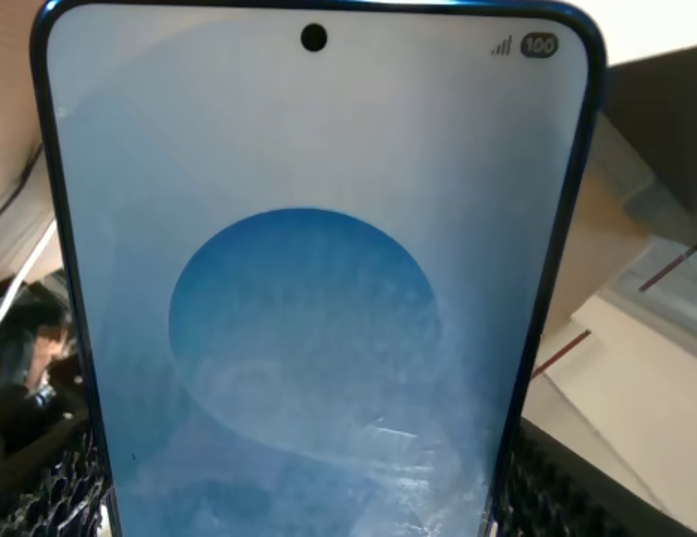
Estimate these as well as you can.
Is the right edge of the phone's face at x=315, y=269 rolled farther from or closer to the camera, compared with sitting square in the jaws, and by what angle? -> 2° closer to the camera
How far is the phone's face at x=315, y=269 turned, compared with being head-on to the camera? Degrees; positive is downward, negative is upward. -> 22
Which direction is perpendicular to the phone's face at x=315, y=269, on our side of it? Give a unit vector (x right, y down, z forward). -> [0.05, 0.37, -0.93]
